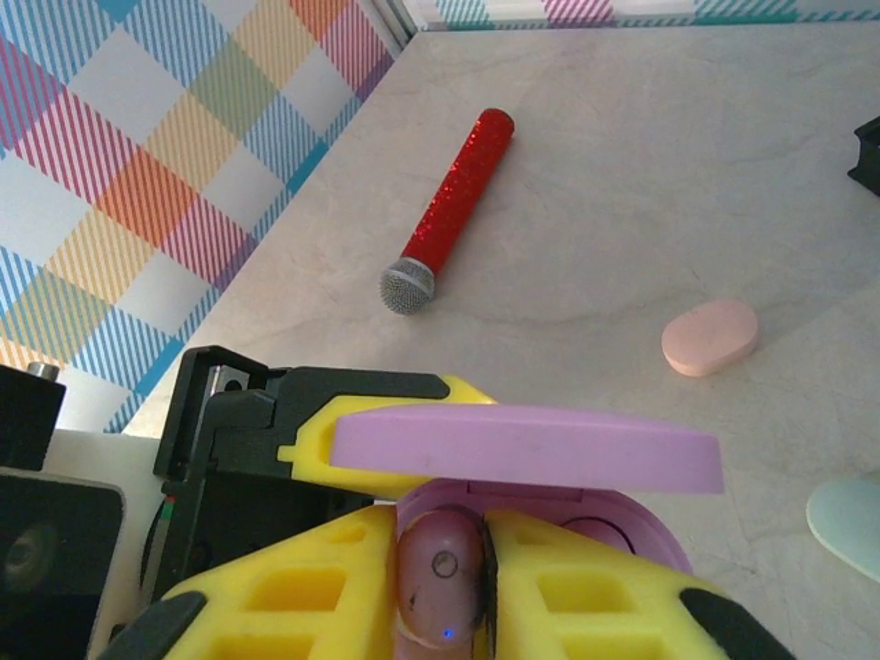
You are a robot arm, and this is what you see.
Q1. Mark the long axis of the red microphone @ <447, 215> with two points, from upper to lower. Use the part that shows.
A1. <503, 111> and <394, 312>

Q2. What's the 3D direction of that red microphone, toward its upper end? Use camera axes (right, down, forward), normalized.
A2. (0.43, -0.85, 0.31)

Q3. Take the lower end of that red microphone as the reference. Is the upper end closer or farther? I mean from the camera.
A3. farther

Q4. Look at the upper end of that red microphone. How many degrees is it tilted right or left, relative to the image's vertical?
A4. 29 degrees right

